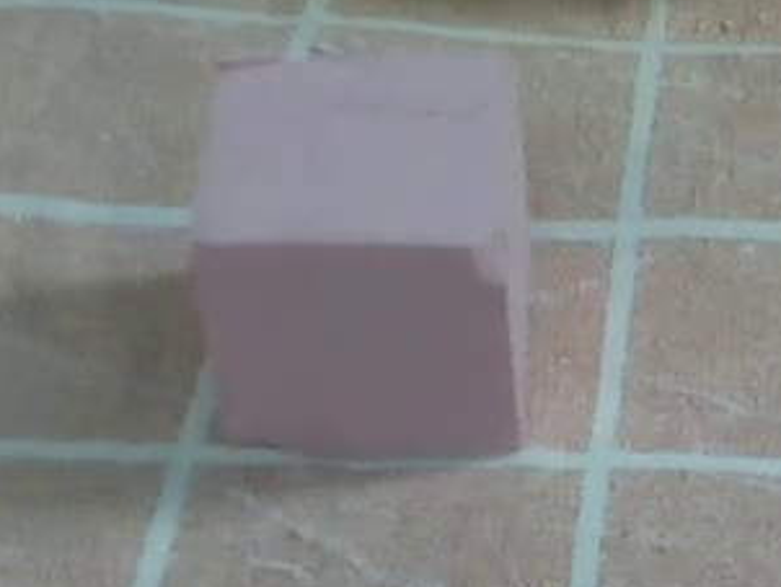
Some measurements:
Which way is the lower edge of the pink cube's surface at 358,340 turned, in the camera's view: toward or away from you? Away.
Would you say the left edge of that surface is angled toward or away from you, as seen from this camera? Away.
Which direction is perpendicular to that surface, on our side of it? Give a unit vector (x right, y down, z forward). x=-0.16, y=0.72, z=-0.67
